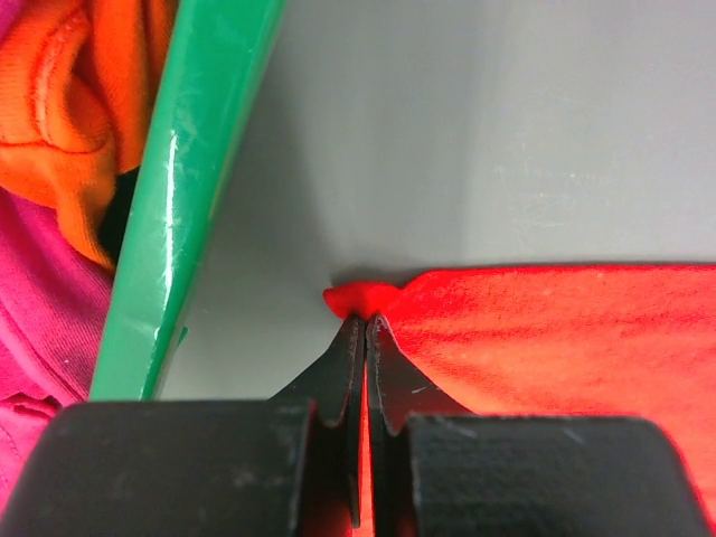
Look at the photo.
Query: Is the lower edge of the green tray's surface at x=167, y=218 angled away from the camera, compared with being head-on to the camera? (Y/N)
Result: Y
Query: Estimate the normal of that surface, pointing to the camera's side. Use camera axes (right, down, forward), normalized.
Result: x=0.01, y=0.50, z=-0.87
